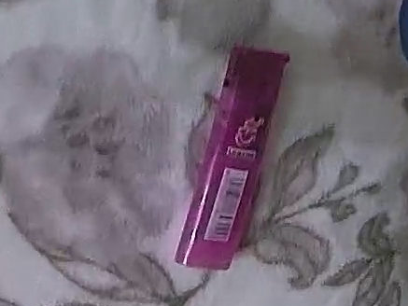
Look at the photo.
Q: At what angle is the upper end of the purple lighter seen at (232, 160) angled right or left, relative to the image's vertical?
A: Right by 15 deg
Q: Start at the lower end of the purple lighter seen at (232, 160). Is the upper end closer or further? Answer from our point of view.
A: Closer
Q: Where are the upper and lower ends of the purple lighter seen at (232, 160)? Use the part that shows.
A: (259, 49) and (202, 268)
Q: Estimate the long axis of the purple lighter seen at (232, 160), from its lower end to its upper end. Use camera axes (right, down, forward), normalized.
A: (0.22, -0.96, -0.16)
